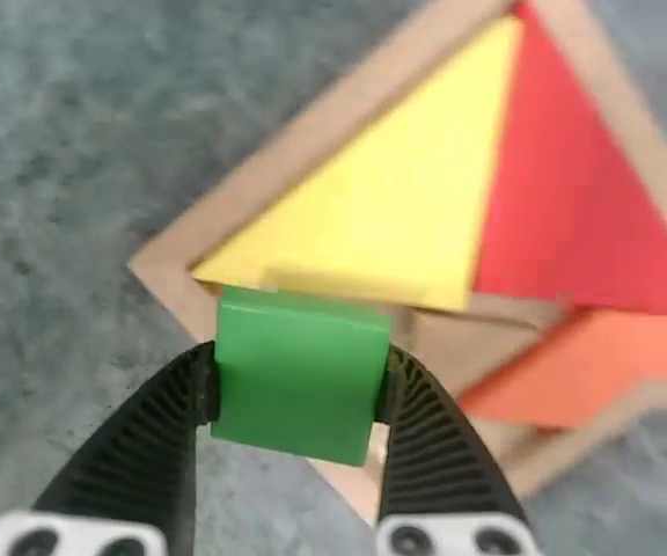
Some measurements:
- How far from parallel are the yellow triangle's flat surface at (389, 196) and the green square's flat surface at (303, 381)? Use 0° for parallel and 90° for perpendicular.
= 7°
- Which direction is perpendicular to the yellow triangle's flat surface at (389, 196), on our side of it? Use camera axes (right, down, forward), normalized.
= x=0.07, y=0.23, z=-0.97
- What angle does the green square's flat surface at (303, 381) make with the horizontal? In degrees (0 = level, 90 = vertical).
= 8°
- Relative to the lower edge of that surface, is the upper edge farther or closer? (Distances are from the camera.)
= Closer
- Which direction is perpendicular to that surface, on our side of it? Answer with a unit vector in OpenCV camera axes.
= x=-0.04, y=0.28, z=-0.96
